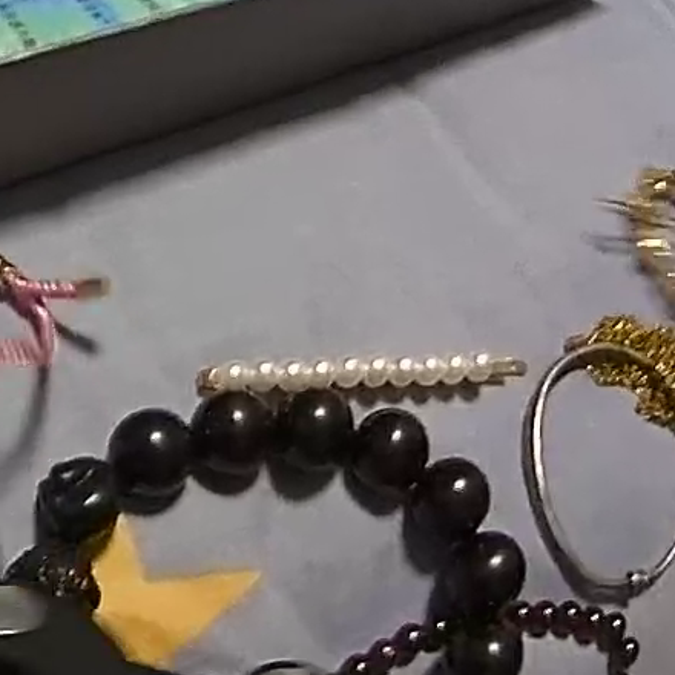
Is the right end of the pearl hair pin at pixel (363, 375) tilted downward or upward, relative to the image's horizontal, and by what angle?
upward by 2 degrees

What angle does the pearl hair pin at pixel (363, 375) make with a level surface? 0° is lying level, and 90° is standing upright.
2 degrees

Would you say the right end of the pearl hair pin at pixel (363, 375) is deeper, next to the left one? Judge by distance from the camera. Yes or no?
yes

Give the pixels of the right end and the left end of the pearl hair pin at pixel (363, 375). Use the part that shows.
(526, 368) and (197, 377)

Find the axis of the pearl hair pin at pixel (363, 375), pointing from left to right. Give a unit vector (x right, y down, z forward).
(0.94, 0.00, 0.33)

